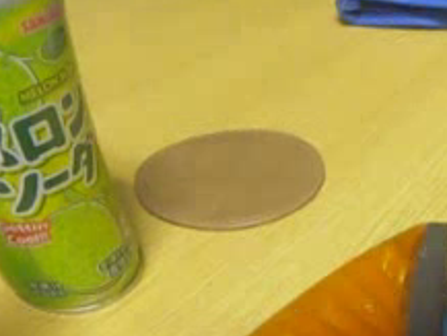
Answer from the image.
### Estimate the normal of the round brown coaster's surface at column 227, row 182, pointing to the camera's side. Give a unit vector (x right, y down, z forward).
(-0.10, -0.84, -0.53)

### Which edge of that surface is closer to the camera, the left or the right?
Right

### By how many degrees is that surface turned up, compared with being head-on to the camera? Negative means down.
57

